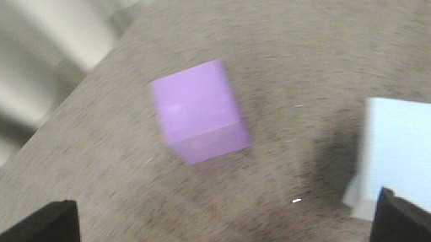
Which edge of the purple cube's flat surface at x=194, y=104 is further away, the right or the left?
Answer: the left edge
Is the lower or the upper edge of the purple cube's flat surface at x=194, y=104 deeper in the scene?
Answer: the upper edge
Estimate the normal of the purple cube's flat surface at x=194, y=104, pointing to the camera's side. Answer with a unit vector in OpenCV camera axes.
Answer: [-0.22, -0.37, -0.90]
